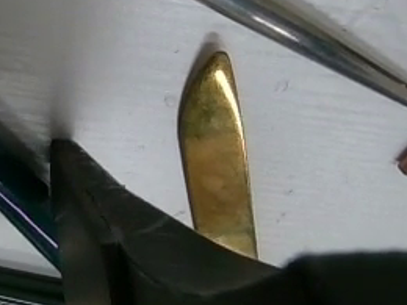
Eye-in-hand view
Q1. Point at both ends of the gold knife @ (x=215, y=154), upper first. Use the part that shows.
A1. (x=203, y=54) and (x=227, y=258)

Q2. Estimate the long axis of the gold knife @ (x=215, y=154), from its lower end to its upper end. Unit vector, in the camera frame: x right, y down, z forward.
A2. x=-0.07, y=-0.63, z=-0.78

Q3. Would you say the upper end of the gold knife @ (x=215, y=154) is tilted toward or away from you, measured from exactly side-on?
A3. toward me

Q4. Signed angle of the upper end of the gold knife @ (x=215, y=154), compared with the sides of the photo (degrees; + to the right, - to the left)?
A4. -7

